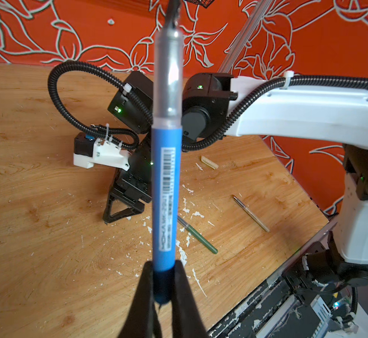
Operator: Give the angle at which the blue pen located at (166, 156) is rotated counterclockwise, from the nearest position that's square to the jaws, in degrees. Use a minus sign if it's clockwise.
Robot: -1
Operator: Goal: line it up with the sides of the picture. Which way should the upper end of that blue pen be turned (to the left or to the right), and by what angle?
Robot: turn it left by 1°
